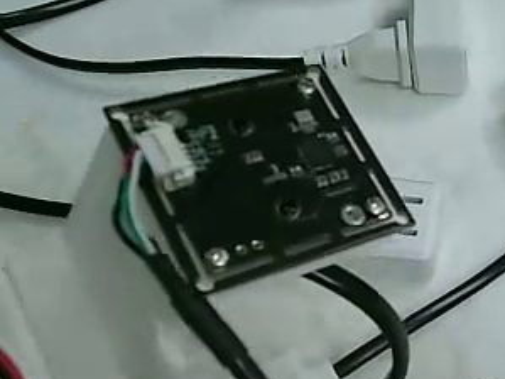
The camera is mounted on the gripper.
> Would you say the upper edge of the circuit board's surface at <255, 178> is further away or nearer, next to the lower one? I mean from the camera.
Further away.
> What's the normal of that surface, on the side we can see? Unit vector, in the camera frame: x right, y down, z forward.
x=-0.02, y=-0.51, z=-0.86
